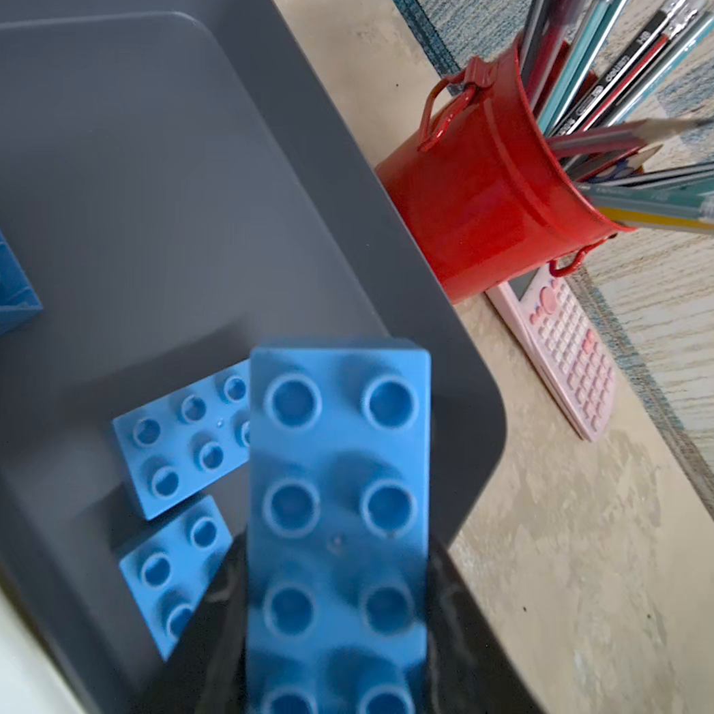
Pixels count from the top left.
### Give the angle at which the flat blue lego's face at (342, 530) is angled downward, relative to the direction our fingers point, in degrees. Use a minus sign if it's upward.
-27

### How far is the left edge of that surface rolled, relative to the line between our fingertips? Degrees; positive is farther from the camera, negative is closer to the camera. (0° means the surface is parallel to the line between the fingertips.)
2

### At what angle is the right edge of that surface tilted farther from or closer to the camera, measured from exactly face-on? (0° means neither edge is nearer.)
0°

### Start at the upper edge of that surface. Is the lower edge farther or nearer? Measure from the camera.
farther

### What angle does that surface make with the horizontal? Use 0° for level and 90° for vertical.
41°

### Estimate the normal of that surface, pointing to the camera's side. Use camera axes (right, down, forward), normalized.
x=0.03, y=0.13, z=-0.99

